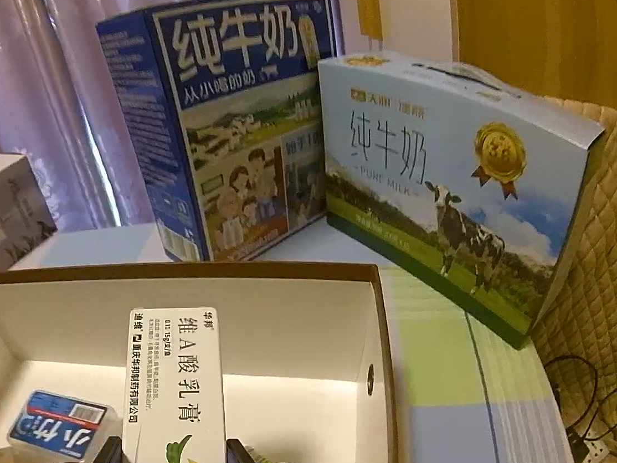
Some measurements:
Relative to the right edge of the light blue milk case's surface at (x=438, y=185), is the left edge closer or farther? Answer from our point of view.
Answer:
farther
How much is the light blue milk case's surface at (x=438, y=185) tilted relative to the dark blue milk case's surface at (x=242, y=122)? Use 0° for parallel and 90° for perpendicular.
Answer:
86 degrees
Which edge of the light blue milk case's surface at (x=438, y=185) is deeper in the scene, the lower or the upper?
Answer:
the lower edge
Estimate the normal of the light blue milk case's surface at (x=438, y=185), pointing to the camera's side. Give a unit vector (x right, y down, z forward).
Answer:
x=-0.73, y=0.37, z=-0.58
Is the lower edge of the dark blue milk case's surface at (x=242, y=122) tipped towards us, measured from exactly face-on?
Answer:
no
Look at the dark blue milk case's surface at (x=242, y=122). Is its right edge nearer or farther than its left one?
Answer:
farther
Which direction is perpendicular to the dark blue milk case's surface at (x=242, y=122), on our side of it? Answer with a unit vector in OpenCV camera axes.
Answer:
x=0.74, y=0.36, z=-0.57
